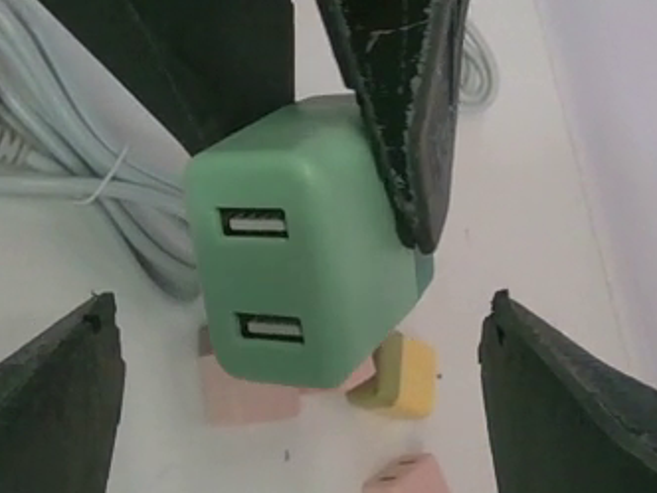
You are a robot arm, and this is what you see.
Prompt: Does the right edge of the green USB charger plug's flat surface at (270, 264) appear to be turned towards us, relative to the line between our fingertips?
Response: Yep

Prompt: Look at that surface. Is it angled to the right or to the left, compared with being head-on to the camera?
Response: Left

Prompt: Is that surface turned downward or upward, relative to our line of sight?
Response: Down

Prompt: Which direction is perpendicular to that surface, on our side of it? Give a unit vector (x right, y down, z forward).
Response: [-0.40, 0.40, -0.83]

